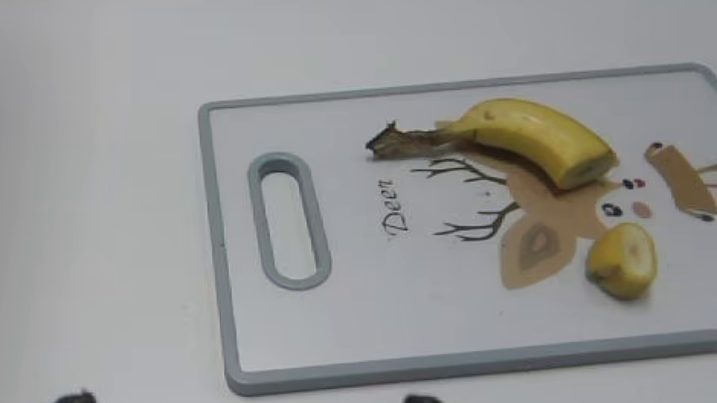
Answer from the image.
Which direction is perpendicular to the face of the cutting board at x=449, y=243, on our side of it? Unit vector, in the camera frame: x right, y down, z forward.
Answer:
x=0.10, y=-0.69, z=-0.72
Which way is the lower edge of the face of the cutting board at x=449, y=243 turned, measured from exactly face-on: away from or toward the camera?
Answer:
toward
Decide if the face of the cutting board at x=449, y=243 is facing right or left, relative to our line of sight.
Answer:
right
